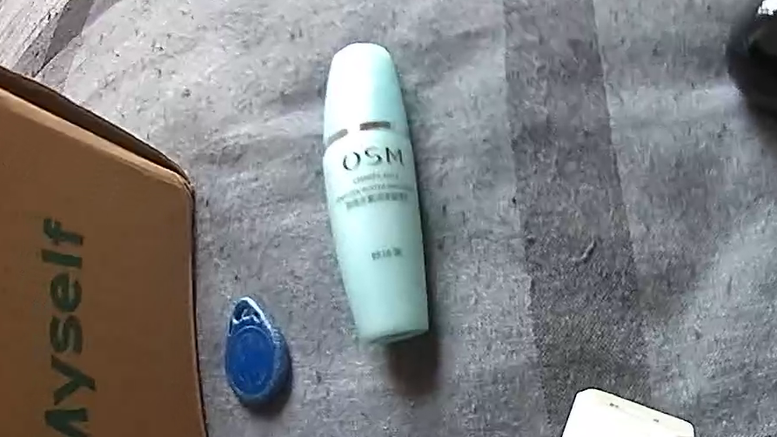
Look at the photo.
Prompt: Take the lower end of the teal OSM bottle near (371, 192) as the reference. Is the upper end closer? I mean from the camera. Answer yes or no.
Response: no

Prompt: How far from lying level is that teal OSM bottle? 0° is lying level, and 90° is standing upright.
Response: 3°

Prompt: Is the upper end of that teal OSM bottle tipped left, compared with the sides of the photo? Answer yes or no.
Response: yes

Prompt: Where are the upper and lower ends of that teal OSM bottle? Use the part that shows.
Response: (354, 43) and (401, 341)

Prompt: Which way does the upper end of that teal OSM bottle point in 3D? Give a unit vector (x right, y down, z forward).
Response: [-0.19, -0.93, 0.31]

